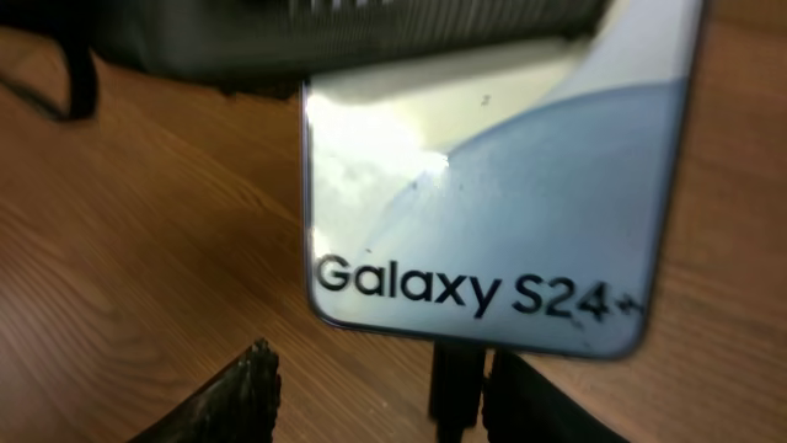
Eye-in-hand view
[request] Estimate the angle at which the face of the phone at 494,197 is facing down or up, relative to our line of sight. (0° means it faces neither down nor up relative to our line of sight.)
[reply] Down by 5 degrees.
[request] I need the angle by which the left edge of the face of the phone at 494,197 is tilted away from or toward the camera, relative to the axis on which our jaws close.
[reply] Away by 13 degrees.
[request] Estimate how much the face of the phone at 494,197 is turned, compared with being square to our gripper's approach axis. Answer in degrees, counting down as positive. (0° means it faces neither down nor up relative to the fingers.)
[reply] -16
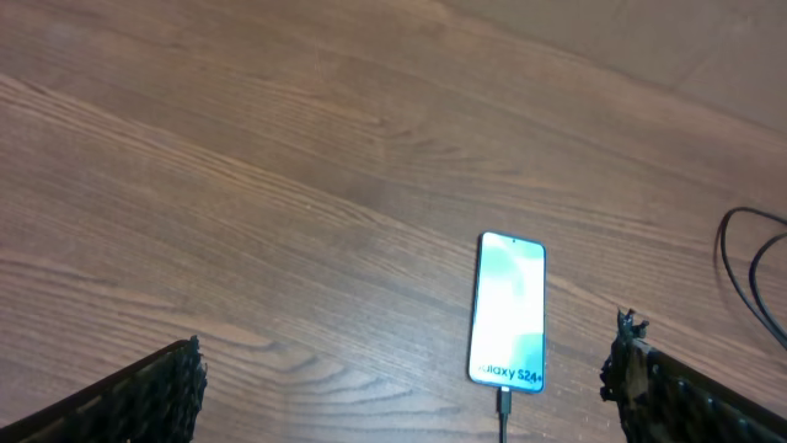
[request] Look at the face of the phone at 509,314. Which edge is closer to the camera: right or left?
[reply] Left.
